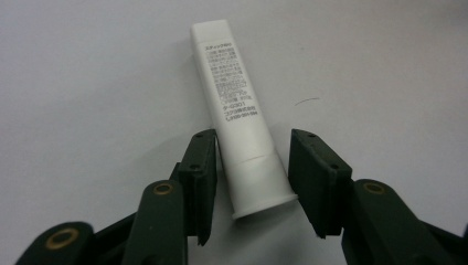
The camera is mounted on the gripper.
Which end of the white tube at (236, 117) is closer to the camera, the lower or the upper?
The lower end
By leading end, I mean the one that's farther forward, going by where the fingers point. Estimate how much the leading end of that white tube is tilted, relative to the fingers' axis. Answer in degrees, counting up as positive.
57
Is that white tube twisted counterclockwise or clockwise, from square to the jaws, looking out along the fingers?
Counterclockwise
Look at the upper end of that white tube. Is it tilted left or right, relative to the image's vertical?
Left
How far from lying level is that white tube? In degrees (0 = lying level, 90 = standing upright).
3°
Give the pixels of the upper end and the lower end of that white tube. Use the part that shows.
(206, 20) and (266, 209)
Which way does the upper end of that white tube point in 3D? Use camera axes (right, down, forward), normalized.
(-0.28, -0.92, 0.25)
